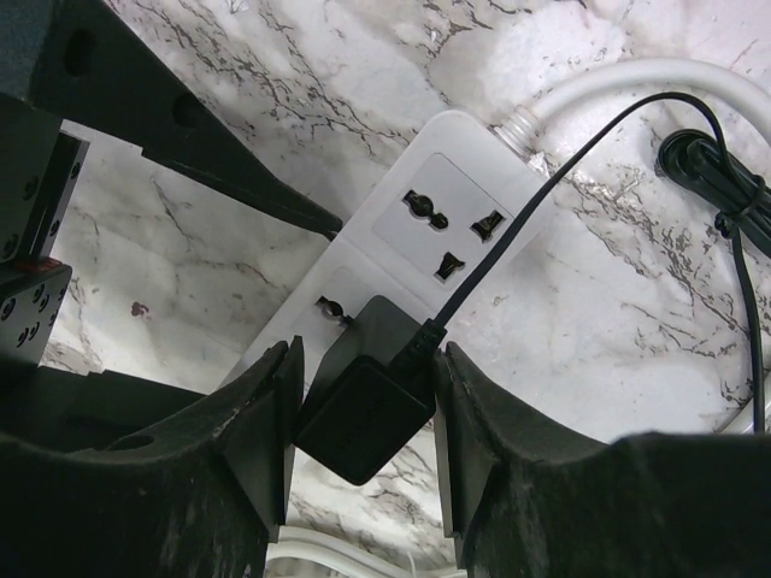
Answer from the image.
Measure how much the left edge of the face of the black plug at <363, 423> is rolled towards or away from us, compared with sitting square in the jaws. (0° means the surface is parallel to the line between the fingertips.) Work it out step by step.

Normal (right, down, forward): (-0.02, 0.29, -0.96)
Line between the fingertips: (1.00, -0.02, -0.02)
Result: 0°

